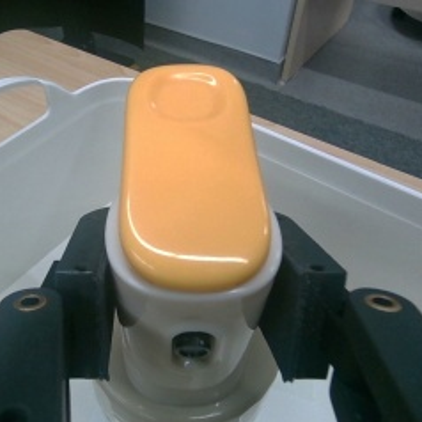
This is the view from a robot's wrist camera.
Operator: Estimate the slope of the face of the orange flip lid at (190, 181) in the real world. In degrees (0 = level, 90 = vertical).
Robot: 9°
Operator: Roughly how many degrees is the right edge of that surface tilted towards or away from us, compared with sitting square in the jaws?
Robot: 0°
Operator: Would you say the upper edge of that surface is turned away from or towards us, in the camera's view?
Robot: Away from us
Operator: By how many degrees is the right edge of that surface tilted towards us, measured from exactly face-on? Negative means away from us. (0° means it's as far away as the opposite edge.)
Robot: -8
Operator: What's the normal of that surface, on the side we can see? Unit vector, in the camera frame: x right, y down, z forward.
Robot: [0.15, -0.54, -0.83]
